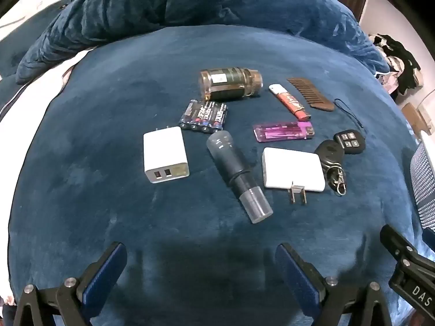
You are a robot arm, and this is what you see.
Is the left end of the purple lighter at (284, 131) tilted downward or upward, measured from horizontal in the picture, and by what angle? 5 degrees down
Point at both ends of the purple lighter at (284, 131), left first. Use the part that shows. (254, 135) and (314, 129)
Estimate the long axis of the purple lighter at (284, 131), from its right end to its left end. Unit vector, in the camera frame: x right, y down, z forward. [-0.98, 0.17, -0.06]
